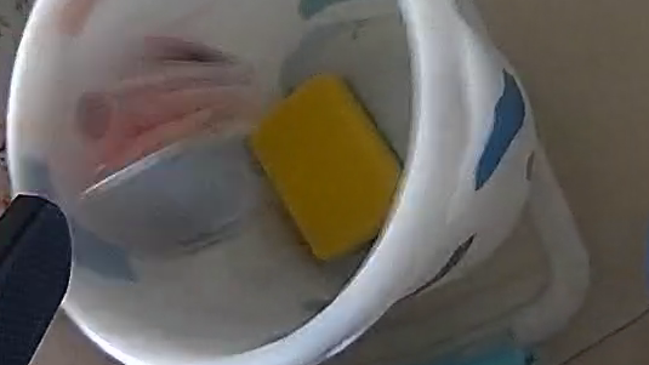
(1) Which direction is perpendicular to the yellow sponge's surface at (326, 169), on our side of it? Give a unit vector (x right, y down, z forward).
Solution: (-0.31, -0.08, -0.95)
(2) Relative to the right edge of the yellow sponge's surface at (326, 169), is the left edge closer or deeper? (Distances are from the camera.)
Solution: Deeper
